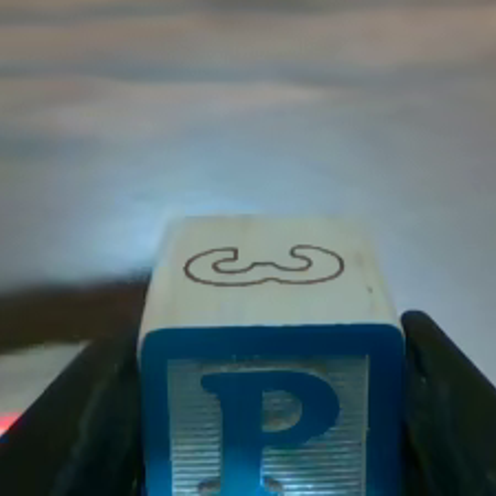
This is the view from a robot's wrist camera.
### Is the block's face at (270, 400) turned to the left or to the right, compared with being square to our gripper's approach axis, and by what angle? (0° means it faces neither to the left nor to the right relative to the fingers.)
right by 4°

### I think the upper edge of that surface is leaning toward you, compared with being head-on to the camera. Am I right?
yes

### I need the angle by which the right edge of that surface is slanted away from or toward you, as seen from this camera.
away by 5°

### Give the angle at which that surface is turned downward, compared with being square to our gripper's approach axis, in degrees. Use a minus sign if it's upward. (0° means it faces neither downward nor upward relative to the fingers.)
-16

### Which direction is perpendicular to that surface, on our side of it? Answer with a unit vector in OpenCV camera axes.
[0.04, 0.37, -0.93]

